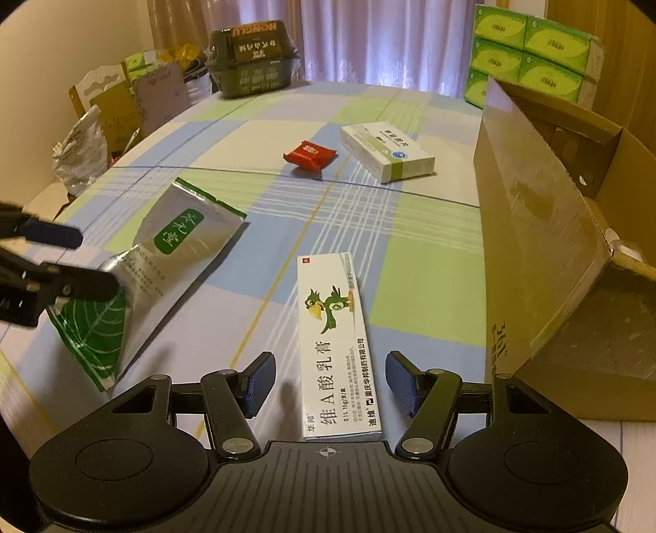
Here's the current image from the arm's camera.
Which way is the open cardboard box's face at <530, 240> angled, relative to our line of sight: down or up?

up

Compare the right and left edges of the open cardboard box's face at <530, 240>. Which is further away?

the left edge

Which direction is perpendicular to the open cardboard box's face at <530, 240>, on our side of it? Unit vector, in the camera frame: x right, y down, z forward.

(-0.95, -0.18, 0.25)

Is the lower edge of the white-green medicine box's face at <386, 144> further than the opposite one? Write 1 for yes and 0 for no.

0

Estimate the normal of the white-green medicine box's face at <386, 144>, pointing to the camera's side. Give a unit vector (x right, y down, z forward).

(-0.04, -0.67, -0.74)

